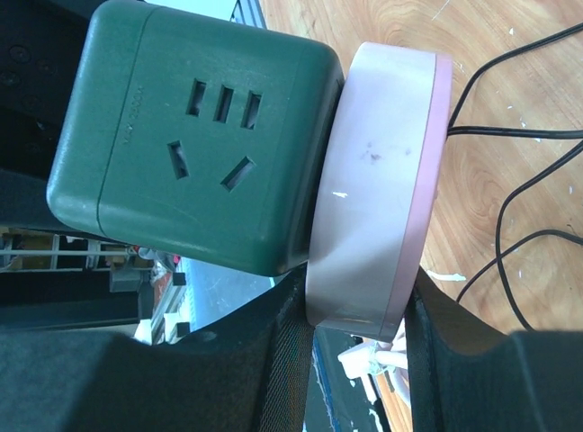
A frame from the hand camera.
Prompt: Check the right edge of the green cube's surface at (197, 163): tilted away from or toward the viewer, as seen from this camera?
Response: toward

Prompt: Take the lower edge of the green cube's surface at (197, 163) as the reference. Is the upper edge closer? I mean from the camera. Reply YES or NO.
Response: NO

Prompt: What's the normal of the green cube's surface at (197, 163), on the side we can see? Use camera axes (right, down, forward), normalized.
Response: [-0.18, -0.07, -0.98]

